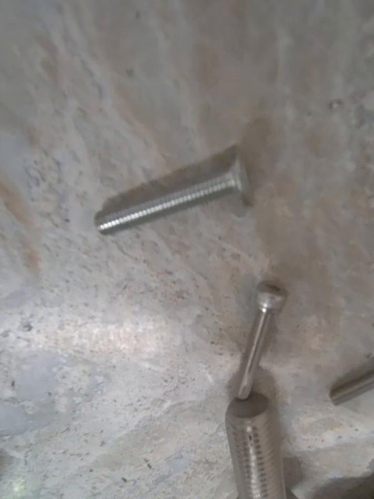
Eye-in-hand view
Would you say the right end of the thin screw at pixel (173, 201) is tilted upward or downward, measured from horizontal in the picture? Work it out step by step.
Ends: right (247, 175); left (97, 229)
Result: upward
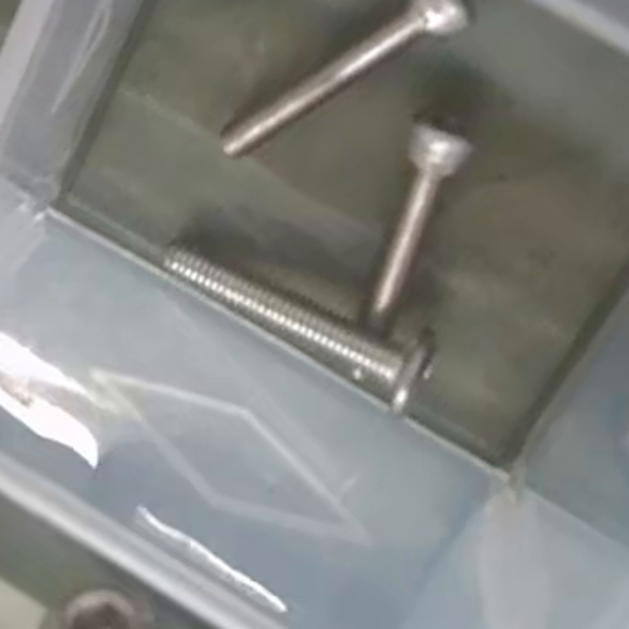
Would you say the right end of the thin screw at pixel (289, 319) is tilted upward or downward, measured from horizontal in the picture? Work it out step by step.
Ends: right (421, 384); left (163, 257)
Result: downward
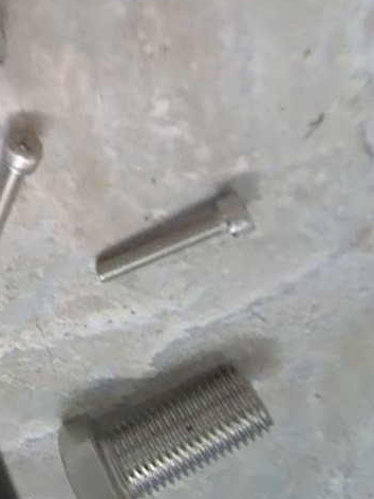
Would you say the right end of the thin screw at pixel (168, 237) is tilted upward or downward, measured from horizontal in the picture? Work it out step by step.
Ends: right (246, 204); left (94, 269)
Result: upward
